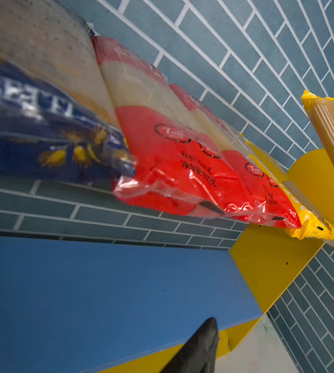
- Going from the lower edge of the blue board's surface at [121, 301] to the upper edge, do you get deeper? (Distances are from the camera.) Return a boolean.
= true
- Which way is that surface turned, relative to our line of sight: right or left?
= right
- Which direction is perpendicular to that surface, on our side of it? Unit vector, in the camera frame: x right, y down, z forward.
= (0.46, -0.77, -0.44)
